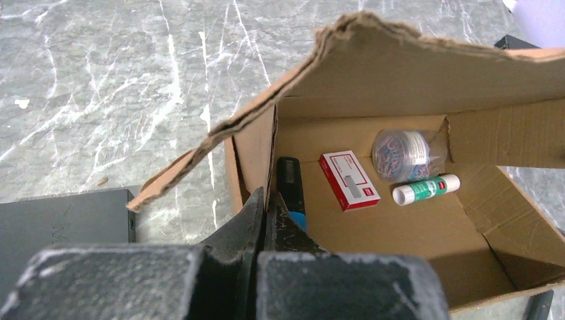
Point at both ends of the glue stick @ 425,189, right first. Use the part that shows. 459,181 and 393,197
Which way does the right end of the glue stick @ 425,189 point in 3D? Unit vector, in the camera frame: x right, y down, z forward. x=0.94, y=-0.17, z=0.29
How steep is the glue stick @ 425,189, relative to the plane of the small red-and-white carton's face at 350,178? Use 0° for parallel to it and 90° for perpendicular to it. 1°
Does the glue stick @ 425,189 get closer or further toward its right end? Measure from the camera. further
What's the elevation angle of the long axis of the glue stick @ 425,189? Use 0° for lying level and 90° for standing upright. 2°
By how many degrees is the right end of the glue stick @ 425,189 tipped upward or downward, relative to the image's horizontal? 14° upward
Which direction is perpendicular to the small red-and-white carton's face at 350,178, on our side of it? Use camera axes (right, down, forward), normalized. x=0.14, y=-0.62, z=-0.77
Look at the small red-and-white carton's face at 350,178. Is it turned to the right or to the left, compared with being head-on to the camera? to the right
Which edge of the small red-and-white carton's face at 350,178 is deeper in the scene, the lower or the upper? the upper edge
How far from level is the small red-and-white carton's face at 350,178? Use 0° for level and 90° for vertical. 15°
